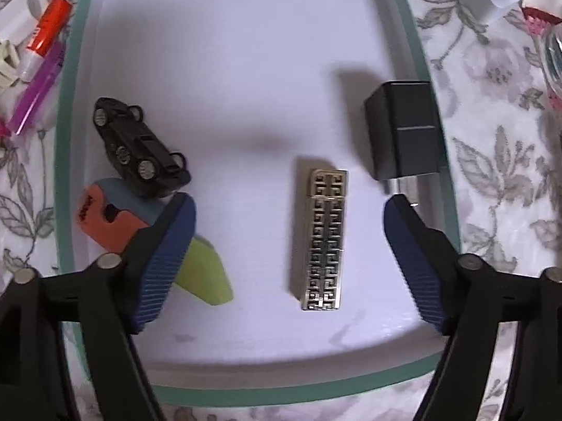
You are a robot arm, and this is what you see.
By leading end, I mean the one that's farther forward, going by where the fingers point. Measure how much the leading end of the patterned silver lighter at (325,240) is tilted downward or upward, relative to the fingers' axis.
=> 58° up
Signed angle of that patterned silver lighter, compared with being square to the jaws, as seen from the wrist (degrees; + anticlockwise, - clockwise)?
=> -4
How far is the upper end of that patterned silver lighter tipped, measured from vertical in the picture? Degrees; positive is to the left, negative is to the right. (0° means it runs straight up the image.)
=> -3
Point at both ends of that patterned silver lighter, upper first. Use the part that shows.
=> (328,168) and (320,311)
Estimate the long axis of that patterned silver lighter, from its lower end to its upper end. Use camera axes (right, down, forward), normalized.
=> (0.06, -1.00, -0.02)
